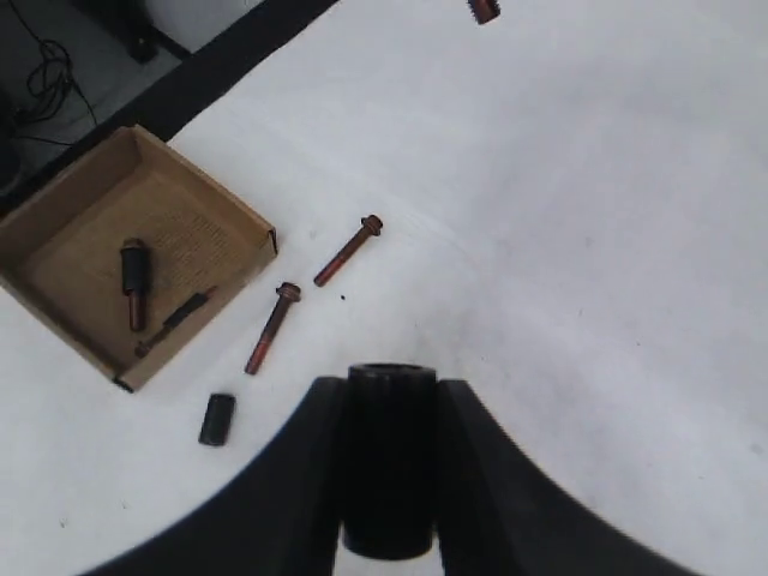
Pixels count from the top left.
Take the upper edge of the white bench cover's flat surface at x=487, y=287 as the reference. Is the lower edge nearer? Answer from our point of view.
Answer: yes
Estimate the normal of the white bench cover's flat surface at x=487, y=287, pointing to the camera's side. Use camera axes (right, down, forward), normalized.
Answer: (0.03, -0.39, -0.92)
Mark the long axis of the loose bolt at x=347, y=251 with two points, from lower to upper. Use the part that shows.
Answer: x=316, y=285 and x=379, y=218
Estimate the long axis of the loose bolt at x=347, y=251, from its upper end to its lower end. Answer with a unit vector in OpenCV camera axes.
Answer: (-0.65, 0.73, -0.21)
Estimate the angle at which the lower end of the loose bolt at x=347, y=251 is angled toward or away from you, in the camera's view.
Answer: toward by 13 degrees
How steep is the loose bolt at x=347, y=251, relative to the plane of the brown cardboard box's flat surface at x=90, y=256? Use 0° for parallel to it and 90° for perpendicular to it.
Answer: 7 degrees
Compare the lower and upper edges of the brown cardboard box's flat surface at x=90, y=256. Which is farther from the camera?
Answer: upper
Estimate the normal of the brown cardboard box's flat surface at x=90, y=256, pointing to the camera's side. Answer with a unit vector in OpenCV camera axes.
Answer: (0.04, -0.39, -0.92)
